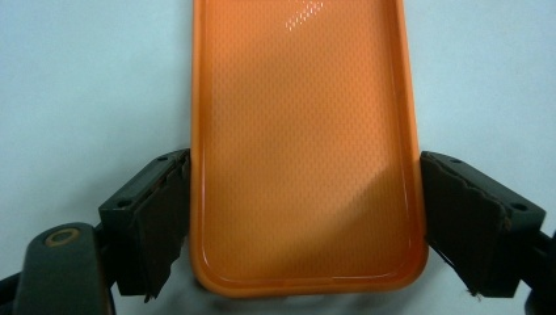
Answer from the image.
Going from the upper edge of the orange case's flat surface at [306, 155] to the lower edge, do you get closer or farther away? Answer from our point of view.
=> Closer.
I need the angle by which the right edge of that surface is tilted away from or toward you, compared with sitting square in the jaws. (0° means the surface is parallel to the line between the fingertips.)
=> Toward by 1 degree.
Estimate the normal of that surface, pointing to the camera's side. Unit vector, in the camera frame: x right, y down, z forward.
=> (-0.01, -0.16, -0.99)
